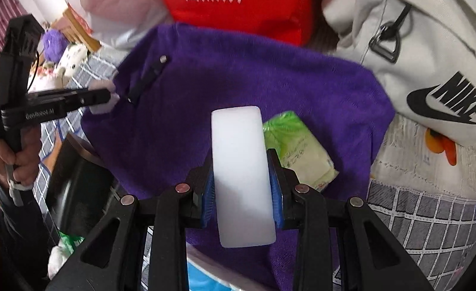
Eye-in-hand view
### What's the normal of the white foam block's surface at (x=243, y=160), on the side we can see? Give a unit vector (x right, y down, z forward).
[-0.13, -0.33, -0.93]

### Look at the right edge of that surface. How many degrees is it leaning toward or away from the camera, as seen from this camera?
6° toward.

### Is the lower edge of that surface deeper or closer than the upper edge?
Closer.

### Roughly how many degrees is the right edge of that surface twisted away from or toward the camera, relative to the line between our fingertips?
6° toward.

